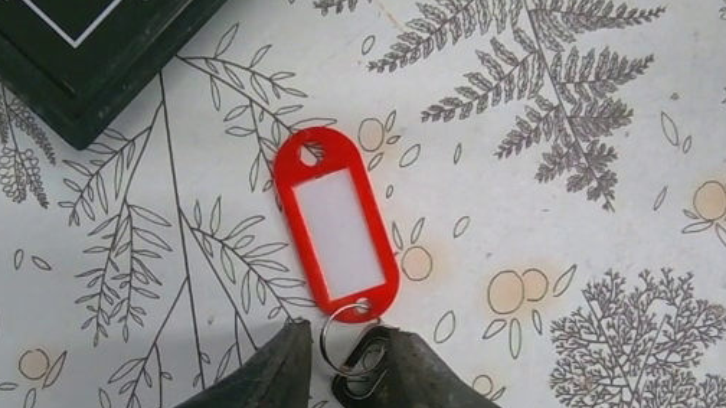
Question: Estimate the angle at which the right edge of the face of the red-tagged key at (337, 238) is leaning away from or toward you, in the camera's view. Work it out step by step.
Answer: Normal (right, down, forward): (0.09, -0.06, -0.99)
Result: away by 3 deg

